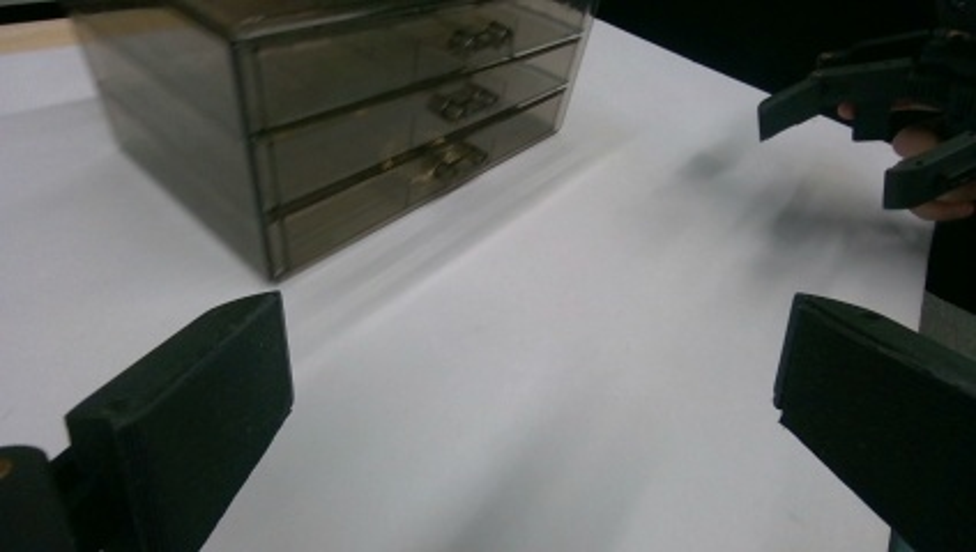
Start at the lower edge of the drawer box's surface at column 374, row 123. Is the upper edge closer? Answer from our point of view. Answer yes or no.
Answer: yes
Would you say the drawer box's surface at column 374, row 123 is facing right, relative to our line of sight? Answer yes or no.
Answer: yes
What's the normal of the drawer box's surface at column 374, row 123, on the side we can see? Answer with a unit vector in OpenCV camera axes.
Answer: [0.77, 0.53, -0.36]
